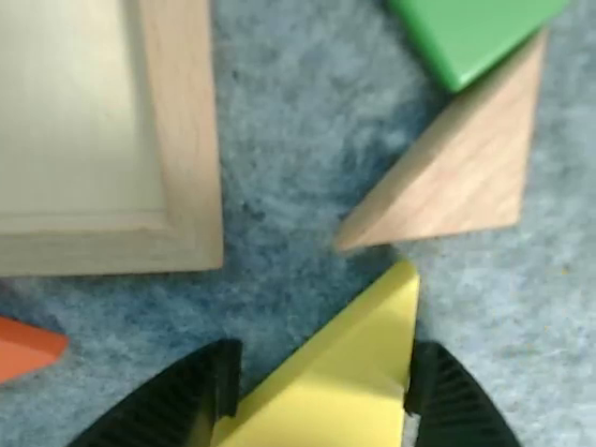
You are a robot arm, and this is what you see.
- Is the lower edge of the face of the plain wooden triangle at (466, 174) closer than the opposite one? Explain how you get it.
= Normal (right, down, forward): x=0.11, y=0.46, z=-0.88
Result: No.
